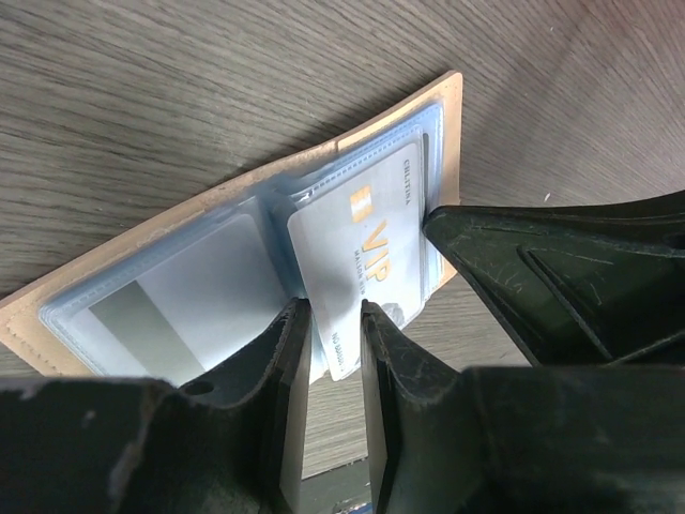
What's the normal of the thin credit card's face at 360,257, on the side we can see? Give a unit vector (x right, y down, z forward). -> (0.62, 0.44, -0.65)
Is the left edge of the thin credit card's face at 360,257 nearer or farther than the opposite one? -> nearer
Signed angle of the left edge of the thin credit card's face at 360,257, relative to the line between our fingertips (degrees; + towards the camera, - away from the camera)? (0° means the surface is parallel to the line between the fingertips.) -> 38
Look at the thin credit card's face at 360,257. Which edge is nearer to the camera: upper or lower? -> upper
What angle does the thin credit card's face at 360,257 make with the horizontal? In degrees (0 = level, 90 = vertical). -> 4°
